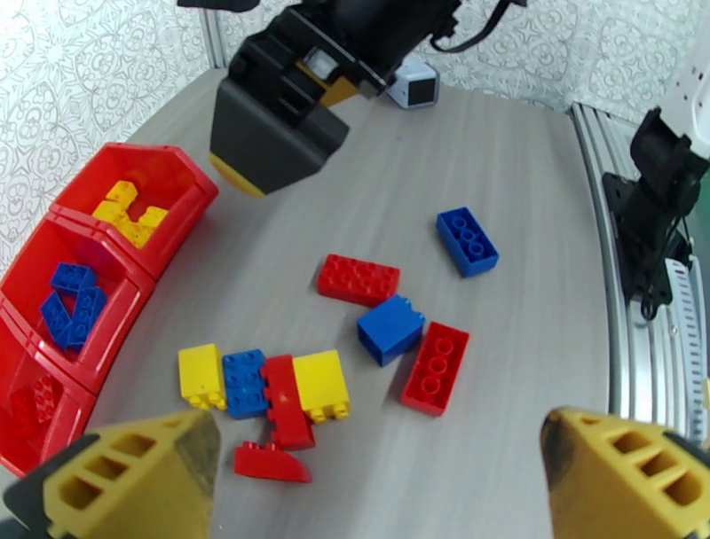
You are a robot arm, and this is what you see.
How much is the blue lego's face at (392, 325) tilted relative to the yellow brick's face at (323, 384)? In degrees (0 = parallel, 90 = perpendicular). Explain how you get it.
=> Normal (right, down, forward): (-0.05, -0.56, -0.83)
Other normal: (-0.05, -0.56, -0.83)
Result: 0°
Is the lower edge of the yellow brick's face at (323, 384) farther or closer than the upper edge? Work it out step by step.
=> Normal (right, down, forward): (-0.05, -0.56, -0.83)
Result: closer
